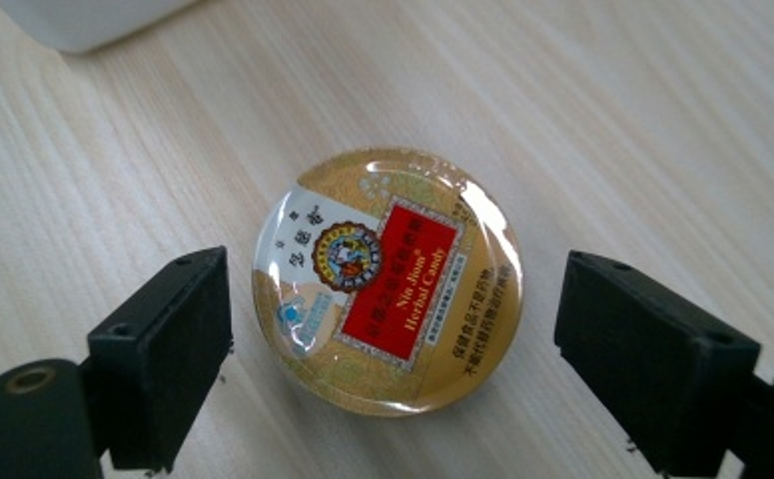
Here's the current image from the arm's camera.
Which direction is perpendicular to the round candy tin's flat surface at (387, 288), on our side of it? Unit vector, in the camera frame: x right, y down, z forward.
x=0.13, y=-0.23, z=-0.96

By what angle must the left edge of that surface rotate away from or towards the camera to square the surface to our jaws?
turn it away from the camera by 2°

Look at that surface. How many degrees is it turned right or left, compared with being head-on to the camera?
right by 8°

